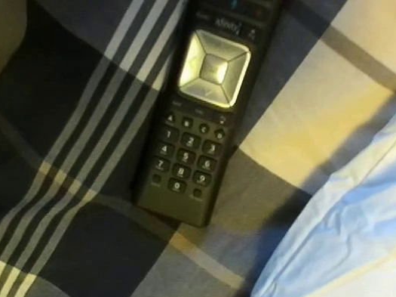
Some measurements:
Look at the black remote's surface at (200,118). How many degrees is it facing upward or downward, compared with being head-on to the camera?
16° downward
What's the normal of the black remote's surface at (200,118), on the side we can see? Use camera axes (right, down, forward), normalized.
x=-0.13, y=0.32, z=-0.94
